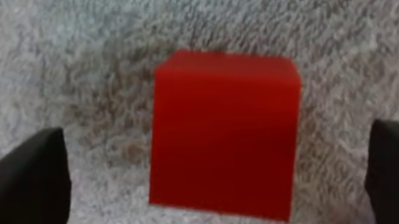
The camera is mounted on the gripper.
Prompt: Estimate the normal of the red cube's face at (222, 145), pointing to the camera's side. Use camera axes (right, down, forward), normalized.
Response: (-0.09, 0.24, -0.97)

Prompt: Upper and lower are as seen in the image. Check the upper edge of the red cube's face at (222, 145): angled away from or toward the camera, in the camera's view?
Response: toward

